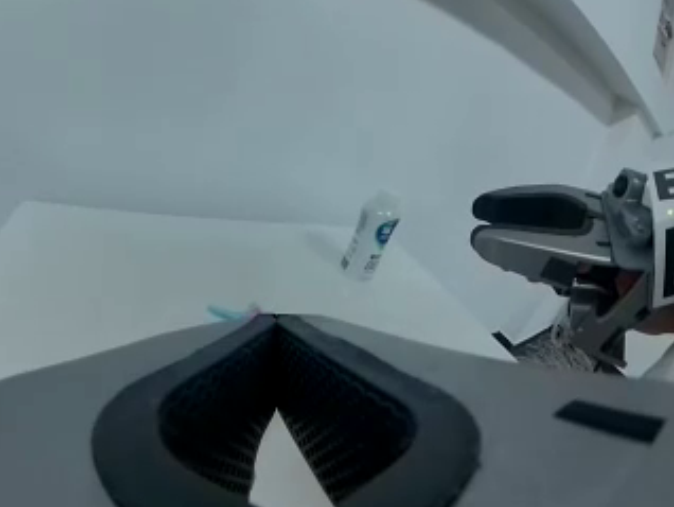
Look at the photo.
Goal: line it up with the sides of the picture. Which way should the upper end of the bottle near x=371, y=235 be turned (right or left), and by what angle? Turn it 24 degrees left.
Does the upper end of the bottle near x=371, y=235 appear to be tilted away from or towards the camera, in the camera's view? Towards.
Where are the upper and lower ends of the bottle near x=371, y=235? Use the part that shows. x=388, y=194 and x=352, y=277
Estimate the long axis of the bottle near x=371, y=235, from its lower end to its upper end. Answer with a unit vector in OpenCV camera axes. [0.35, -0.83, -0.43]
